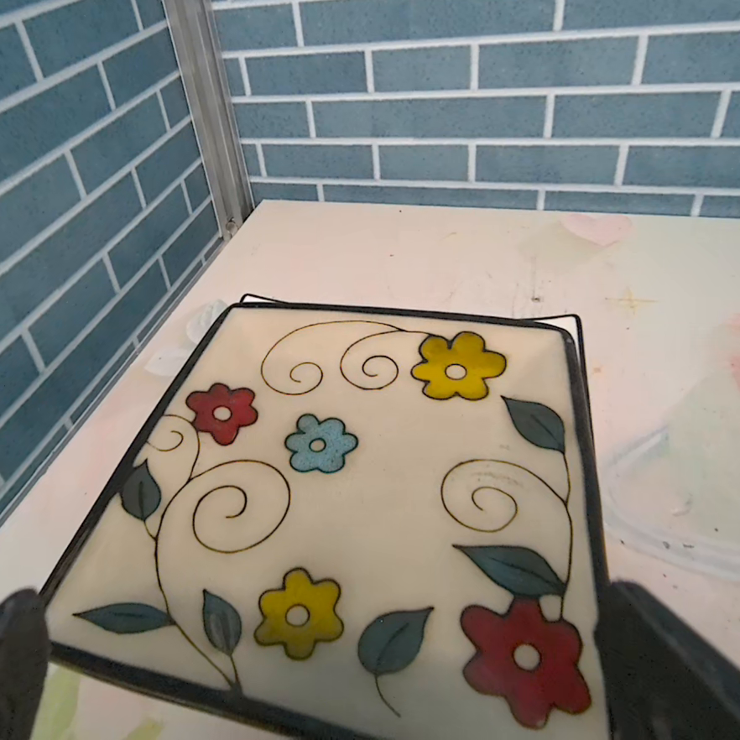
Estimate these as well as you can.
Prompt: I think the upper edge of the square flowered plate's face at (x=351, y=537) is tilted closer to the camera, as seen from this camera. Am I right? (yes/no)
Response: No

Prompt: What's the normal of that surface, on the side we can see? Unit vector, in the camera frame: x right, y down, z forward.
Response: x=-0.06, y=-0.71, z=-0.70

